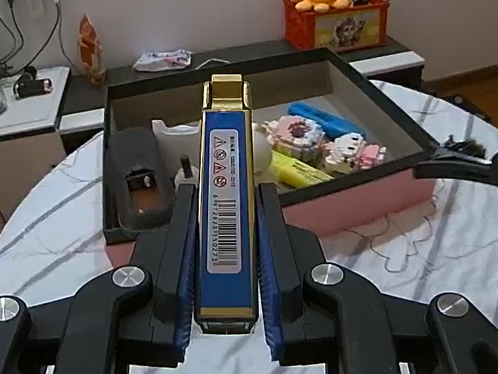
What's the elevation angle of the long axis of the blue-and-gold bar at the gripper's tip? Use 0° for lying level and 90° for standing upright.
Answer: 19 degrees.
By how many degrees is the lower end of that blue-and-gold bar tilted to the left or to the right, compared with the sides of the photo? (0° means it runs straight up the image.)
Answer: 0 degrees.
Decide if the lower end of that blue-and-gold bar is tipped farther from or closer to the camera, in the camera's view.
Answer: Closer to the camera.
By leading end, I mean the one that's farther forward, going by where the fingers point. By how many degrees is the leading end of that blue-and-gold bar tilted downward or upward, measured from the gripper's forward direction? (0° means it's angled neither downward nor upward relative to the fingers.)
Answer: Upward by 32 degrees.
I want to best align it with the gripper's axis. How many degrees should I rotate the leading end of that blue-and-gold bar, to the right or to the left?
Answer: Turn it to the left by 1 degree.
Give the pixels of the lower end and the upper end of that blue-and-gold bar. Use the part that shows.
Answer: x=227, y=334 and x=226, y=72
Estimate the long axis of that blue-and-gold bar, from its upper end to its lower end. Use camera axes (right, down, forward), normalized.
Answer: [0.03, 0.87, -0.49]
